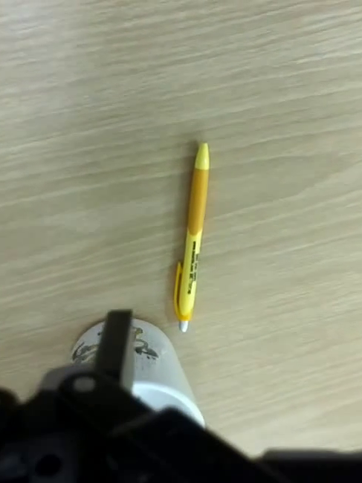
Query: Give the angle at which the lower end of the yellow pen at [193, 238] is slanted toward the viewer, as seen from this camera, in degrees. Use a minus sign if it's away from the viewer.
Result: -26
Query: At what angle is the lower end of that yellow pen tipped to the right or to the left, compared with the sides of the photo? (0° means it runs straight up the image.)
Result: 8 degrees to the left
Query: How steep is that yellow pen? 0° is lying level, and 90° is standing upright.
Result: 1 degree
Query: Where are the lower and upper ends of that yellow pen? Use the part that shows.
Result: [180, 331] and [206, 143]
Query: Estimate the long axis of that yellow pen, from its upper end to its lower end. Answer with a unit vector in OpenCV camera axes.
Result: (-0.11, 0.90, 0.43)
